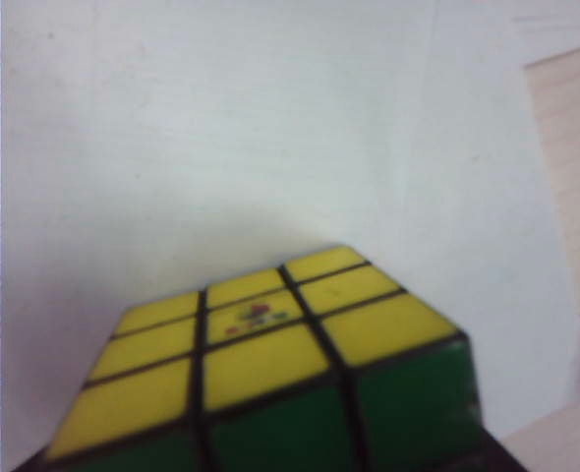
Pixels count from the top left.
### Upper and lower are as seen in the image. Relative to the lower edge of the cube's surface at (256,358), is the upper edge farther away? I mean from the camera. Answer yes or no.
Yes

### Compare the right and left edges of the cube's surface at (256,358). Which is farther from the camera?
The left edge

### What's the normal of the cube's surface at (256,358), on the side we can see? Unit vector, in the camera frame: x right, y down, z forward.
(-0.23, -0.94, -0.26)

